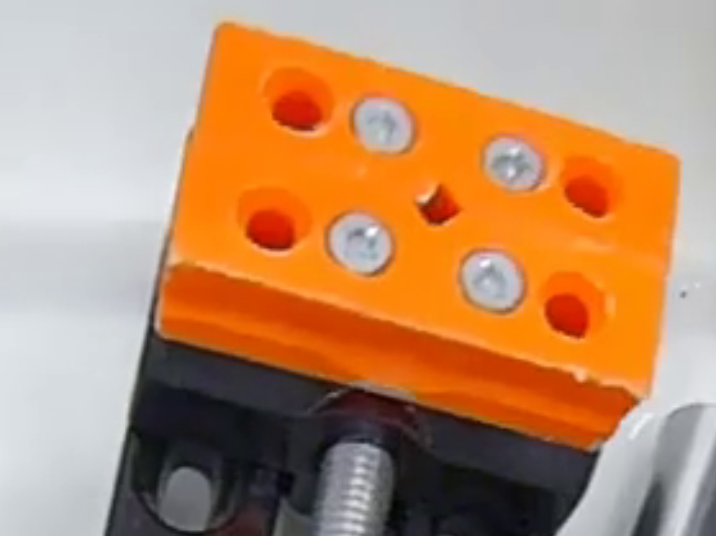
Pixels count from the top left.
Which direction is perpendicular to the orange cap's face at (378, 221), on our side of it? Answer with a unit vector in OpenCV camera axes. x=0.17, y=-0.55, z=-0.82
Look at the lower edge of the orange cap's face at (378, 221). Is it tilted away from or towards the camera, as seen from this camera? towards
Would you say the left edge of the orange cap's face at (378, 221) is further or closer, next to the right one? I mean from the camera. closer
